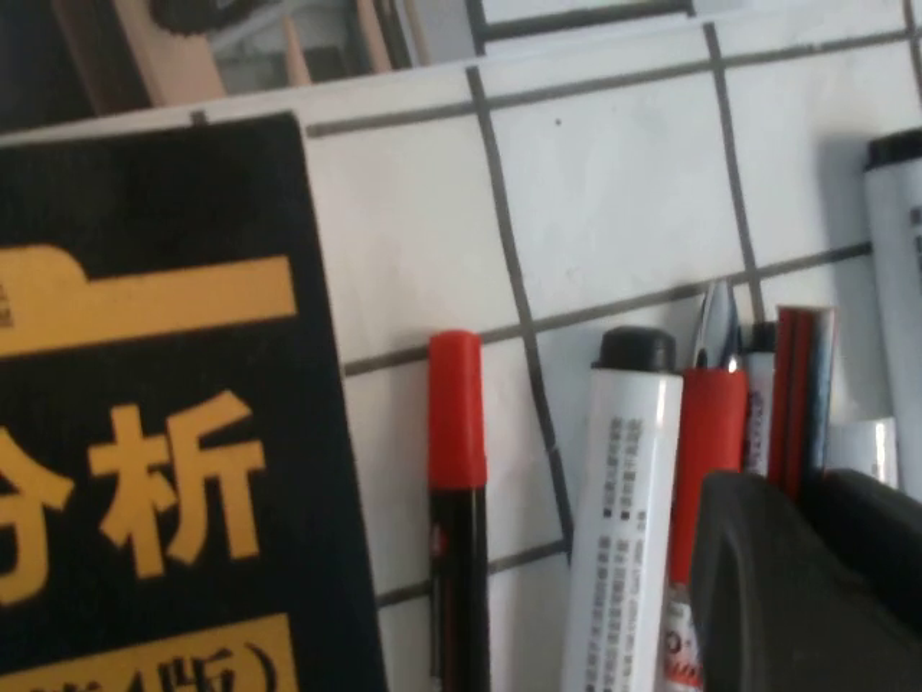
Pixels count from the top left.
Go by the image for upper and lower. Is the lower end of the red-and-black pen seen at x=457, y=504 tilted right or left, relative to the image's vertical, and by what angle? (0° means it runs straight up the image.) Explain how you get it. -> Ends: lower x=462, y=691; upper x=452, y=332
Result: 2 degrees right
